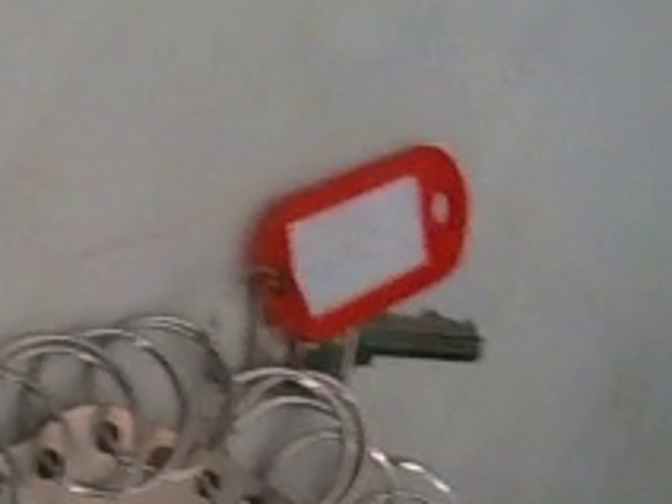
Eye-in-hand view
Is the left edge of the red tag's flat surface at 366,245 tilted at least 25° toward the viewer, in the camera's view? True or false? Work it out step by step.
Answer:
Normal (right, down, forward): x=0.72, y=0.02, z=-0.69
Result: true
